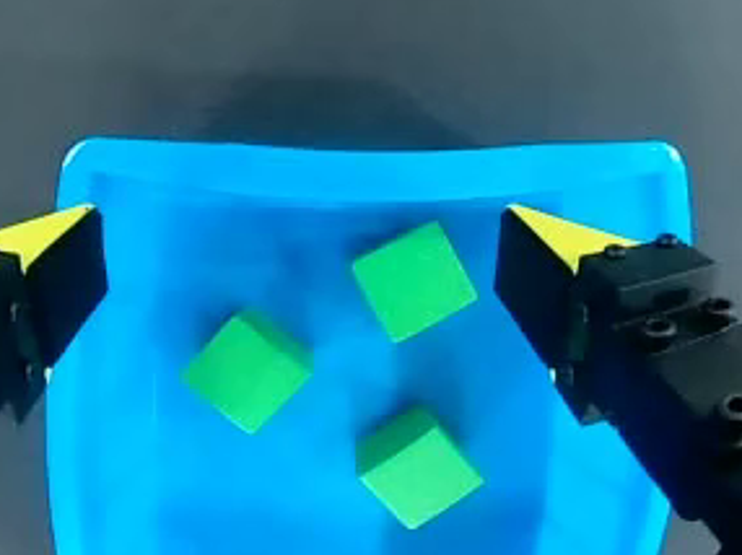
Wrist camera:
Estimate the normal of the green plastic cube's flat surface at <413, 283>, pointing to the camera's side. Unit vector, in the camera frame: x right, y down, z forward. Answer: x=0.13, y=0.05, z=-0.99
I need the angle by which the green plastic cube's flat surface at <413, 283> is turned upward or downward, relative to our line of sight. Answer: 4 deg down
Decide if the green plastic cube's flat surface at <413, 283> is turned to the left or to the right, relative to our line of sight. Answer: Right
